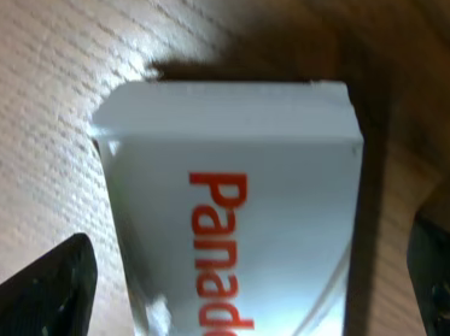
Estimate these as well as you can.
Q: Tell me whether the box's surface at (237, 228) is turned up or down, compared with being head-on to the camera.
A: down
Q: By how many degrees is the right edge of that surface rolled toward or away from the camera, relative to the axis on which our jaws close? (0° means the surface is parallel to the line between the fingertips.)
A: 2 degrees toward
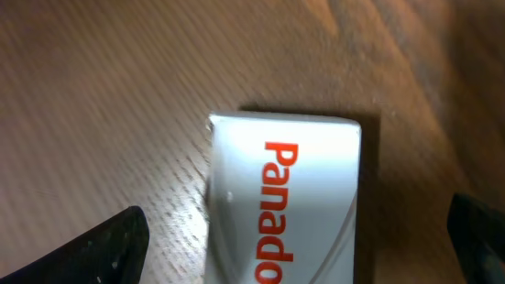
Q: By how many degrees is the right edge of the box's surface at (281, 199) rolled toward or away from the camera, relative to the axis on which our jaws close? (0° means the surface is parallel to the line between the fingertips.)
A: 3 degrees toward
